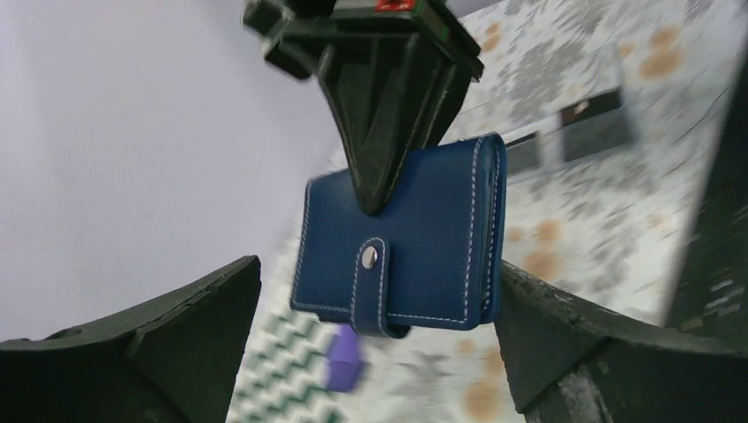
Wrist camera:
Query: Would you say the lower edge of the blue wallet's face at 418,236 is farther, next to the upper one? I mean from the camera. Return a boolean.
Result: false
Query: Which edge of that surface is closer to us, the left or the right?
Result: the right edge
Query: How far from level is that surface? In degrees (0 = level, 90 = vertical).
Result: 19°
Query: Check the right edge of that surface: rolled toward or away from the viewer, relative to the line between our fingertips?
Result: toward the viewer
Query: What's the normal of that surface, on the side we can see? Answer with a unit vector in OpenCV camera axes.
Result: (-0.65, -0.21, -0.73)
